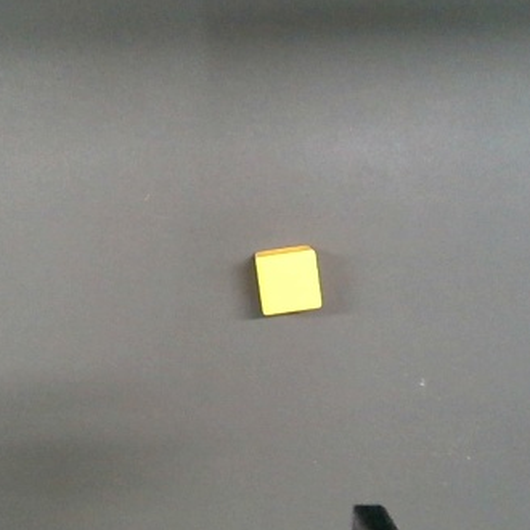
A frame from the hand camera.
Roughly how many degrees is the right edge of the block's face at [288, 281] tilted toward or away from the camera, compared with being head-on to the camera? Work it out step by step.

Normal (right, down, forward): (0.07, 0.08, -0.99)
Result: 6 degrees away

